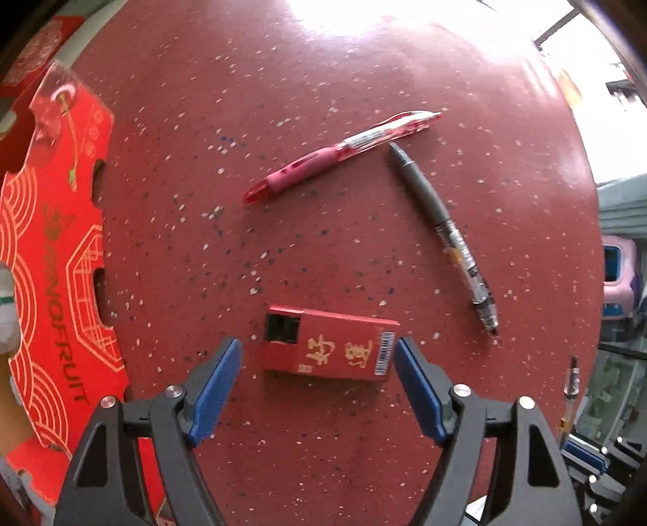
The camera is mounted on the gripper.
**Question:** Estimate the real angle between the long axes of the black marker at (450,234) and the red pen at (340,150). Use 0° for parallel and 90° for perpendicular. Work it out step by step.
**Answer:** Ends: lower (496,334); upper (388,143)
Axis, upper to lower (right, down, forward): (0.53, 0.85, -0.05)
Other ends: right (440,112); left (244,202)
Other axis, left to right: (0.85, -0.52, 0.11)
Result: 89 degrees

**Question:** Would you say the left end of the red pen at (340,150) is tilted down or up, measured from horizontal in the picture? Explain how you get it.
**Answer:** Ends: left (244,202); right (440,112)
Result: Down

